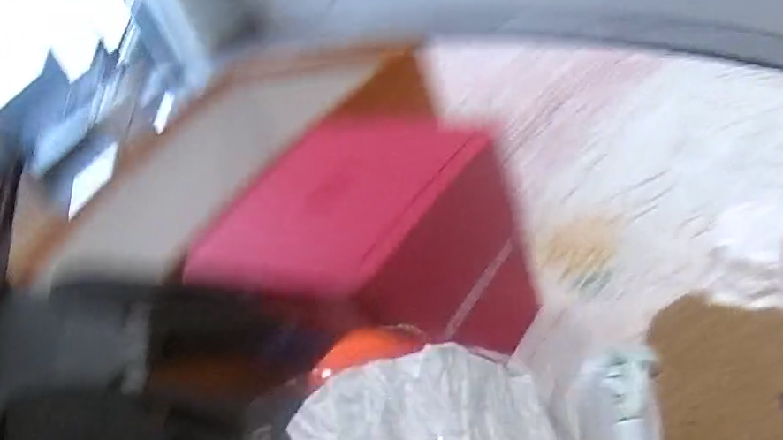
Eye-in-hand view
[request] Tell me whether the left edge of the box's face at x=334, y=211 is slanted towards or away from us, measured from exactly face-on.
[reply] Away from us
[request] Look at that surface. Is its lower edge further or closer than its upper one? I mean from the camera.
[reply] Closer
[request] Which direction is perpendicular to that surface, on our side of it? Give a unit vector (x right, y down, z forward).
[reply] (-0.33, -0.77, -0.54)
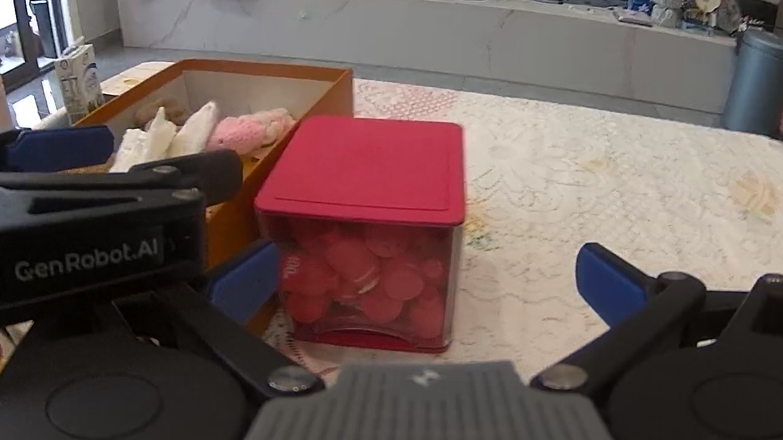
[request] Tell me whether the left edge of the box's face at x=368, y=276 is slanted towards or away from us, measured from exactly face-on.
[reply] Away from us
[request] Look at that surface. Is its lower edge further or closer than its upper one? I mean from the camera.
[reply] Further
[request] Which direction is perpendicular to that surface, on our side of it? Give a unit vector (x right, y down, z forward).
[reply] (-0.12, 0.63, -0.76)
